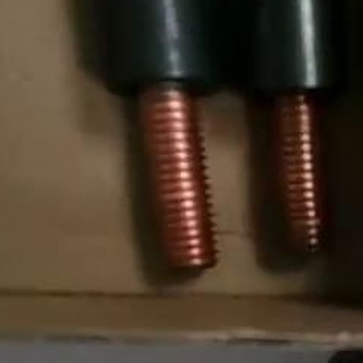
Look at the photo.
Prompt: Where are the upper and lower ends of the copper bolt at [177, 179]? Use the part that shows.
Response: [165, 85] and [189, 268]

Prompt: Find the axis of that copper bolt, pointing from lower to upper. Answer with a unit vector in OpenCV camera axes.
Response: [-0.08, -0.99, 0.10]

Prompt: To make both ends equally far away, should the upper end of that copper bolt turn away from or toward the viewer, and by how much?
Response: turn it 6° toward the viewer

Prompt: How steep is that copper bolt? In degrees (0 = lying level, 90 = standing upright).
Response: 2°

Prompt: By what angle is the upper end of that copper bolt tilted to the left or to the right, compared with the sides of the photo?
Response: 7° left

